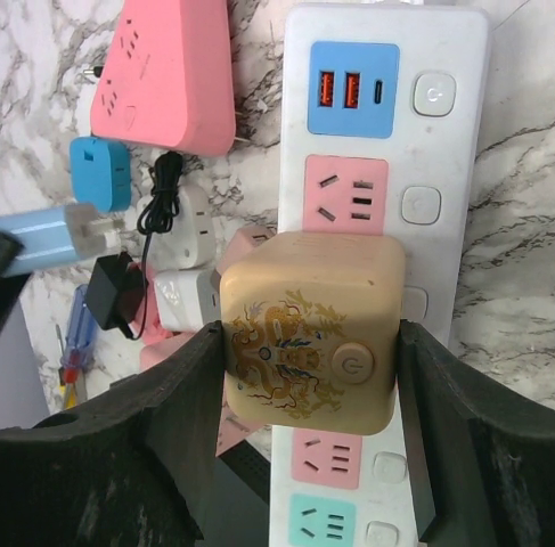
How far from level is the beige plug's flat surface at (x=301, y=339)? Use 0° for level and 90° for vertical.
26 degrees
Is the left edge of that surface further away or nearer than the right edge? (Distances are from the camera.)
further away
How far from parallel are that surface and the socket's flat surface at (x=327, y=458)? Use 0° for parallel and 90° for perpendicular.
3 degrees
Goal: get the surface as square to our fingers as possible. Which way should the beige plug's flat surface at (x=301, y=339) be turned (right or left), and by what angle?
turn it 10 degrees right
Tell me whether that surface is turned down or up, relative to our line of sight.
down
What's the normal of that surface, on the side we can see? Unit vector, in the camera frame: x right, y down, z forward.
x=-0.28, y=0.27, z=-0.92
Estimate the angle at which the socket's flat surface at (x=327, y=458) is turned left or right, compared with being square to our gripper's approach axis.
14 degrees left
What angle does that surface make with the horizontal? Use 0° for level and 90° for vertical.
24 degrees
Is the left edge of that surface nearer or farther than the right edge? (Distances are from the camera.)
farther
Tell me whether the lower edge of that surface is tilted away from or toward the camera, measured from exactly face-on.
away from the camera
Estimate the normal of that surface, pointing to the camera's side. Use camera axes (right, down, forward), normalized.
x=-0.33, y=0.29, z=-0.90
